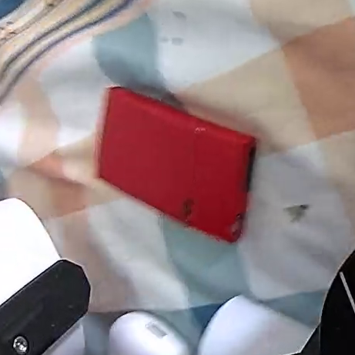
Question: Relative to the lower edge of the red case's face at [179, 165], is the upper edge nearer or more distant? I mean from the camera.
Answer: nearer

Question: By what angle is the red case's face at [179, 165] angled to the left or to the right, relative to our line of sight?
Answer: 42 degrees left

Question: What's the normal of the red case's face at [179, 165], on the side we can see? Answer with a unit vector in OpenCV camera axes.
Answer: x=-0.66, y=0.14, z=-0.74

